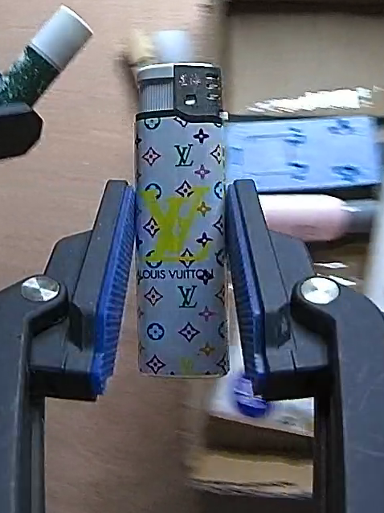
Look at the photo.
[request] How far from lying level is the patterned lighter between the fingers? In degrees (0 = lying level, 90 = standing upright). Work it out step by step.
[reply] Ends: upper [178, 62]; lower [181, 378]
Axis, lower to upper (right, down, forward): (-0.01, -1.00, -0.01)
Up: (-0.08, -0.21, -0.98)
Result: 13 degrees
